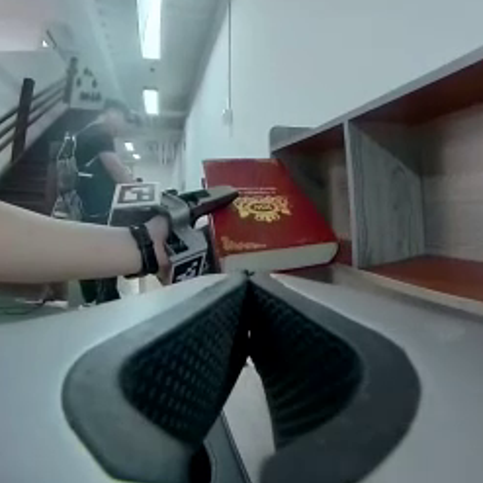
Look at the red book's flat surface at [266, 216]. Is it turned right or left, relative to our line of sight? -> right
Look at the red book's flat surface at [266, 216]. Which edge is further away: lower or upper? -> upper
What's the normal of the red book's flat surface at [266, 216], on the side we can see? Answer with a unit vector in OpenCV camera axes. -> (0.10, -0.73, -0.68)
